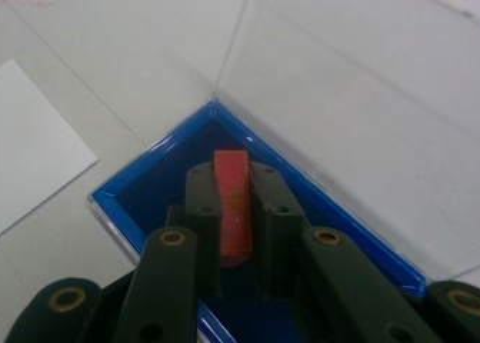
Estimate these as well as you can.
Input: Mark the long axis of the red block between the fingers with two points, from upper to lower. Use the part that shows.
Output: (x=231, y=150) and (x=237, y=266)
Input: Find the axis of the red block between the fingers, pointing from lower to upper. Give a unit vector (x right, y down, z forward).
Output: [-0.06, -0.88, 0.48]
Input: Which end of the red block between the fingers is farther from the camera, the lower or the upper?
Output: upper
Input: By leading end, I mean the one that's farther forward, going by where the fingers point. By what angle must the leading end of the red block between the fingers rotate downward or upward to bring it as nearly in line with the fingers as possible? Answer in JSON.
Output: {"turn": "down", "degrees": 43}
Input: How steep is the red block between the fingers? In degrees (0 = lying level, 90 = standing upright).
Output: 4 degrees
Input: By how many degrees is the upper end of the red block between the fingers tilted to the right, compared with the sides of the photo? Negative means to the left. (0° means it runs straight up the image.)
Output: -3
